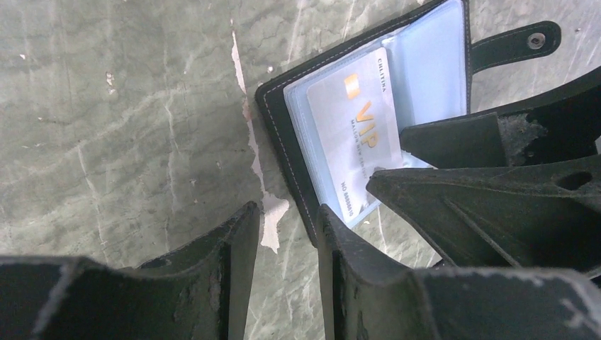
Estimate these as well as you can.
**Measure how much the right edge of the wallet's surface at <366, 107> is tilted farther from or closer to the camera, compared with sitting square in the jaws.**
Farther by 33 deg

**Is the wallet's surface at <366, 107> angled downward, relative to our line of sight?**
Yes

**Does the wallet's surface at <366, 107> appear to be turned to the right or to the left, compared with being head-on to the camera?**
Right

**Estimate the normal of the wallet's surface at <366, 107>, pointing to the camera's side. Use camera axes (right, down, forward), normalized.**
(0.53, 0.28, -0.80)

